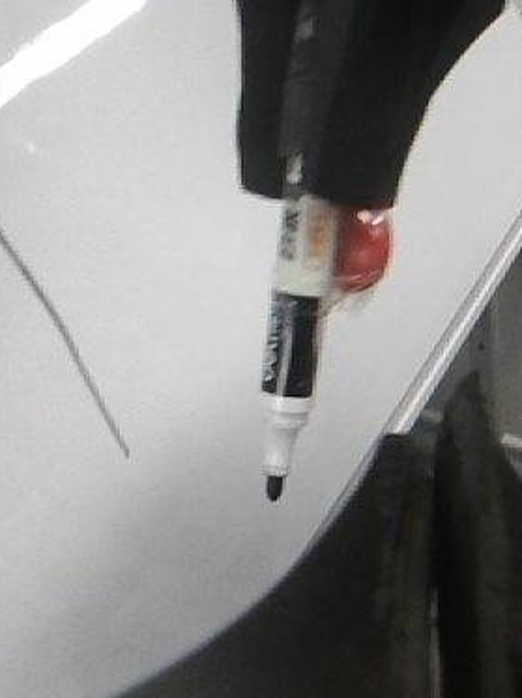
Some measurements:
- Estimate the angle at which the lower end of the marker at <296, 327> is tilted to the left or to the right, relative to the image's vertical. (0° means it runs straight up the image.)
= 7° left
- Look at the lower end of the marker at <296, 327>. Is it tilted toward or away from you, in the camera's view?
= Away
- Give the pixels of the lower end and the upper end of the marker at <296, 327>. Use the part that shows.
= <275, 500> and <316, 158>
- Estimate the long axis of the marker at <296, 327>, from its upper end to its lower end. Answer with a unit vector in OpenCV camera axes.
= x=-0.10, y=0.97, z=0.22
